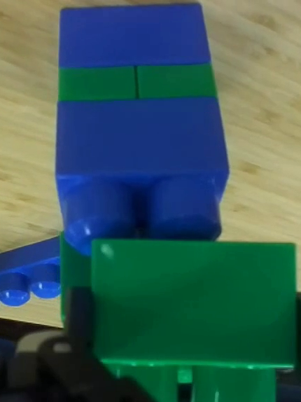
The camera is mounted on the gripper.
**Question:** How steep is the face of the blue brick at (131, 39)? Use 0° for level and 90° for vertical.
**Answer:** 86 degrees.

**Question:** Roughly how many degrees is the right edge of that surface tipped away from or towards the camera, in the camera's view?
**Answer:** 0 degrees.

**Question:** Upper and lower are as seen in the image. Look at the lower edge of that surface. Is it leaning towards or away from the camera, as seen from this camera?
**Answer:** Towards.

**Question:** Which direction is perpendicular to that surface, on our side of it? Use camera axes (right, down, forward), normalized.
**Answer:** [0.03, -0.53, -0.85]

